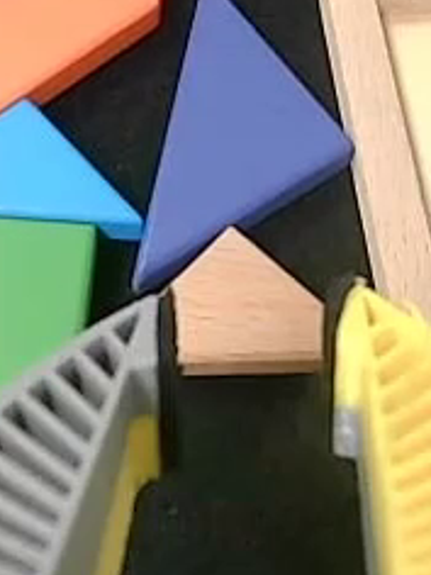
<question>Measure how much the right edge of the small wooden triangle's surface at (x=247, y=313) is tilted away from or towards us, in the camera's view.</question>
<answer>away from us by 4°</answer>
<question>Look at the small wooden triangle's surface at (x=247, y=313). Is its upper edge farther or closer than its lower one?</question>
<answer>farther</answer>
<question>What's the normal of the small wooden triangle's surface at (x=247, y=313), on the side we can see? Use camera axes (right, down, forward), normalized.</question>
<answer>x=0.03, y=-0.40, z=-0.92</answer>
